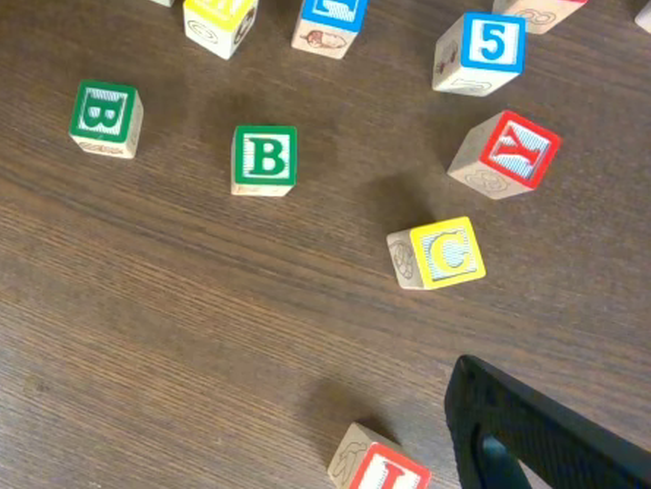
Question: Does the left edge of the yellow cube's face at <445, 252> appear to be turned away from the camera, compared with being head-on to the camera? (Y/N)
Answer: N

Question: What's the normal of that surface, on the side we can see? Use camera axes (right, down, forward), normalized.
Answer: x=0.23, y=-0.07, z=-0.97

